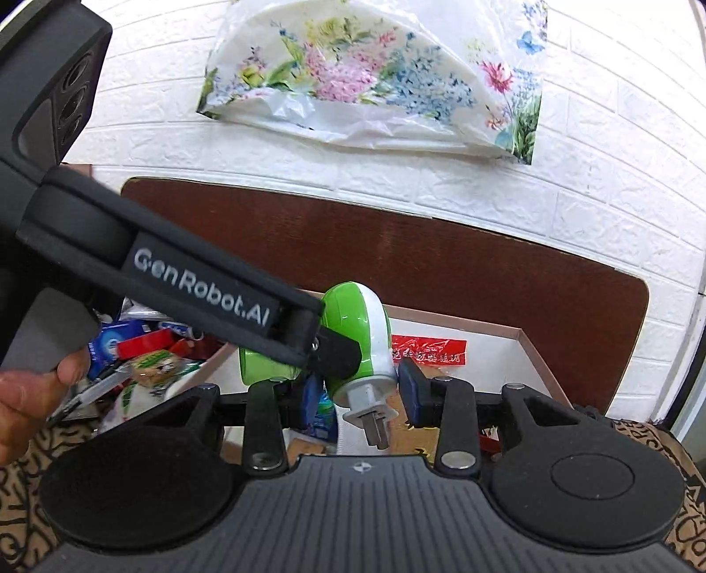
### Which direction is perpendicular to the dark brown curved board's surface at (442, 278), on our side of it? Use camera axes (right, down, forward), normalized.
(-0.16, 0.20, -0.97)

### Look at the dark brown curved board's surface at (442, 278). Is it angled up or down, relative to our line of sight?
down

